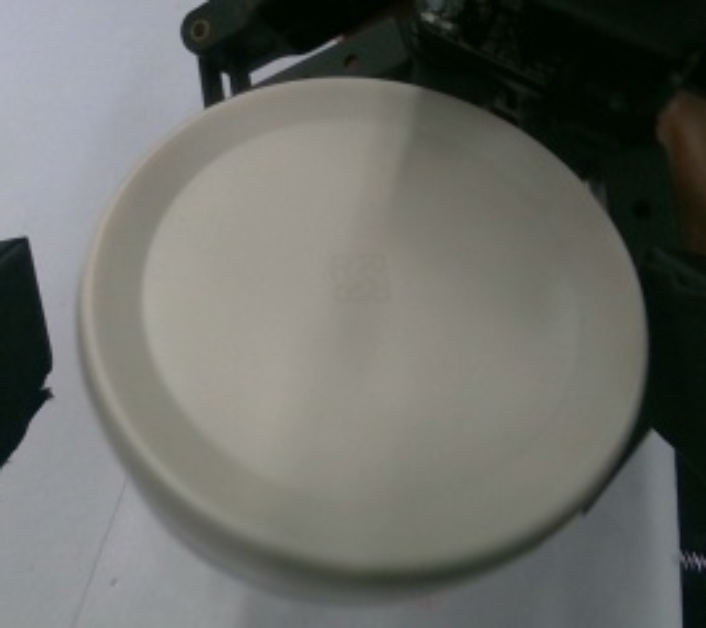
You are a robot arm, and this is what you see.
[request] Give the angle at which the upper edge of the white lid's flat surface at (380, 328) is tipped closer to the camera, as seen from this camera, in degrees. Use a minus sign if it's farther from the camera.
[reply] -19
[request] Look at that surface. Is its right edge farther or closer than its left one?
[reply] Farther
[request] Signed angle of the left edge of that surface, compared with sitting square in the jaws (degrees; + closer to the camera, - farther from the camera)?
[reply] 0
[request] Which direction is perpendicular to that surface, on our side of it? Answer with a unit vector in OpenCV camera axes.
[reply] (0.10, -0.35, -0.93)
